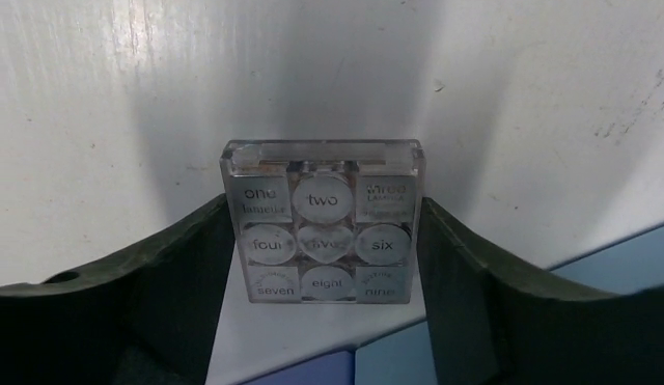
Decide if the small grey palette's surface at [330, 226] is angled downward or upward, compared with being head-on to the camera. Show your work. Normal (right, down, forward): [-0.05, 0.59, -0.80]
Result: downward
